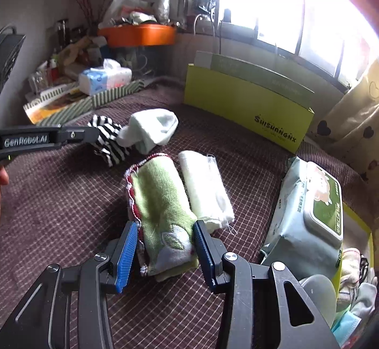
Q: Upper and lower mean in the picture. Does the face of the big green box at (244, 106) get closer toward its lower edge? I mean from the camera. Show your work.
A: Normal (right, down, forward): (-0.51, 0.54, -0.67)
Result: No
